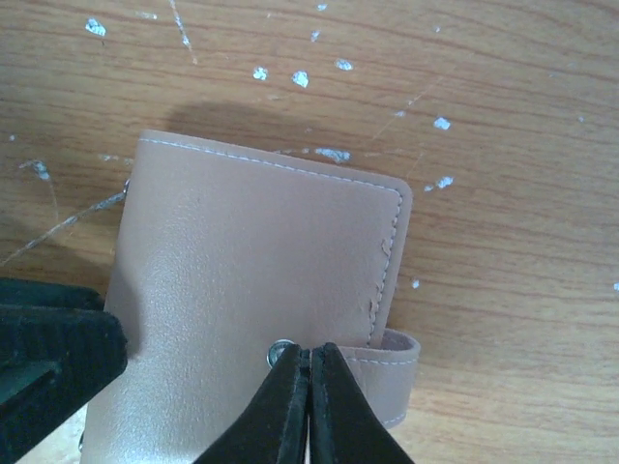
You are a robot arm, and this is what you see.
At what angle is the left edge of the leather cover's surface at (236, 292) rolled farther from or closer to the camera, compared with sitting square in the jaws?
Closer by 3 deg.
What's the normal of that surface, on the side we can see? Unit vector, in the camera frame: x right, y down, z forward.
[0.03, 0.02, -1.00]
